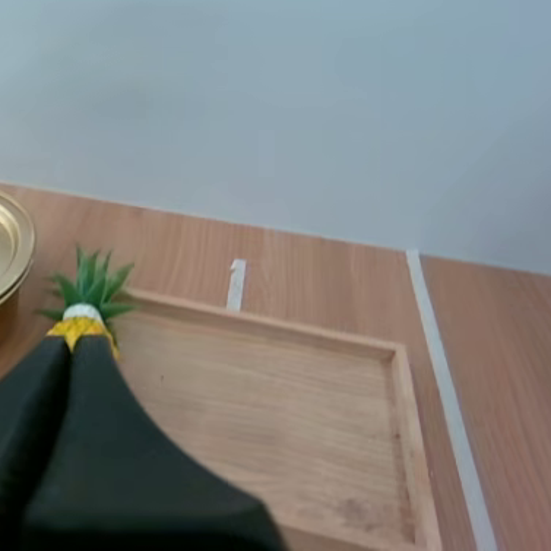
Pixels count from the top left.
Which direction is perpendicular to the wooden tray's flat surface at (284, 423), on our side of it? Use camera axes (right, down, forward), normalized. [0.18, -0.74, -0.65]
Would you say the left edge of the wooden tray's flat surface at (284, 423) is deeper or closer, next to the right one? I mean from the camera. Closer
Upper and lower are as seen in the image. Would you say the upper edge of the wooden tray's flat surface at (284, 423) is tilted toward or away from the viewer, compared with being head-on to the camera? Away
